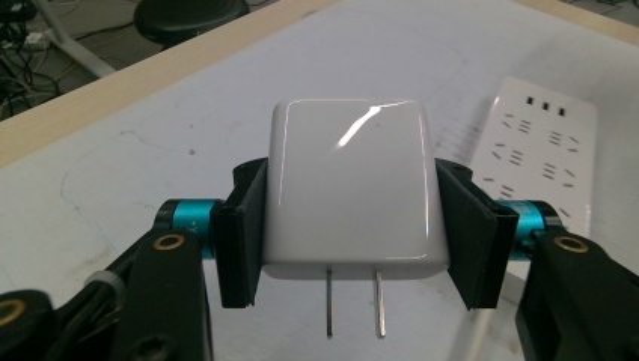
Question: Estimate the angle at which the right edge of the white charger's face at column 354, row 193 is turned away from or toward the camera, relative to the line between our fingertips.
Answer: Toward by 1°.

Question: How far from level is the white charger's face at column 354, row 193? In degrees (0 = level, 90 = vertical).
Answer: 17°.

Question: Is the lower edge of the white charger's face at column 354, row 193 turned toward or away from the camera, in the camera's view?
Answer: Toward.

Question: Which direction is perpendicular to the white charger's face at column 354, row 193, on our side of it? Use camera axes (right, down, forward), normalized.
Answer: [-0.01, -0.41, -0.91]

